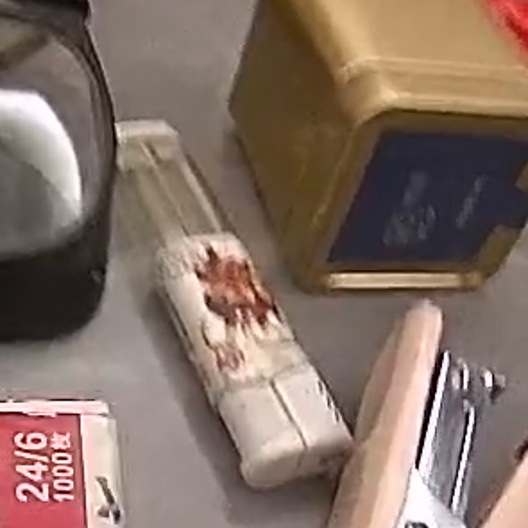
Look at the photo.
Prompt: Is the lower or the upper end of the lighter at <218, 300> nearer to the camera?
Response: lower

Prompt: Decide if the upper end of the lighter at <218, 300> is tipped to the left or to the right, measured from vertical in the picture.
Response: left

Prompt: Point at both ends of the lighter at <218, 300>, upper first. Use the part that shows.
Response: <121, 122> and <310, 481>

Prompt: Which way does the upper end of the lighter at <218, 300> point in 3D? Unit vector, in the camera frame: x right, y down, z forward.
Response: [-0.40, -0.68, 0.62]

